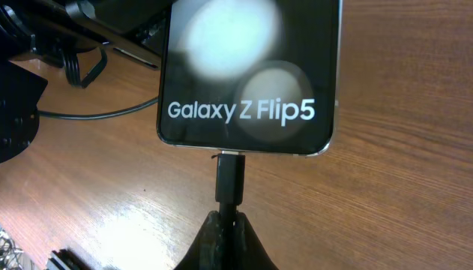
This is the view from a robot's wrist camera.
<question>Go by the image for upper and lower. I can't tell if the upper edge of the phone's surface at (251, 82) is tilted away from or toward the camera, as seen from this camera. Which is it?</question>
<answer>Away from the camera.</answer>
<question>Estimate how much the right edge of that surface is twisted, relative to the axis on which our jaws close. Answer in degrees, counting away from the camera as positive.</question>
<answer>-21</answer>
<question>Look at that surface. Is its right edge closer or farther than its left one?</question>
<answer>Closer.</answer>
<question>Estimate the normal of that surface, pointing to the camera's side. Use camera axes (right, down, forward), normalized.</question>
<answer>x=-0.34, y=-0.08, z=-0.94</answer>
